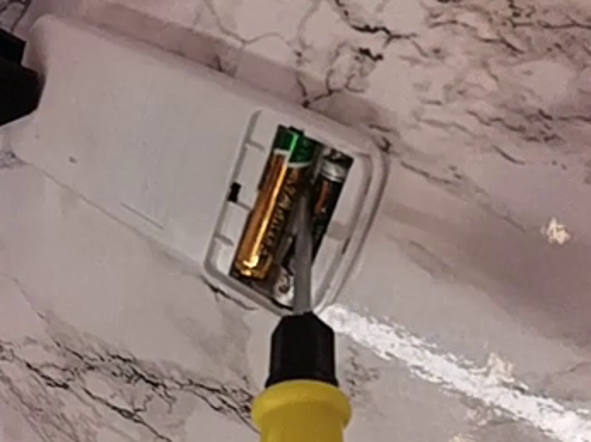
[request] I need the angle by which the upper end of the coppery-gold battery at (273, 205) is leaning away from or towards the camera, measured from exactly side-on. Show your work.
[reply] Ends: upper (300, 131); lower (246, 278)
Axis, lower to upper (right, down, forward): x=0.34, y=-0.88, z=-0.34
Result: 19° towards
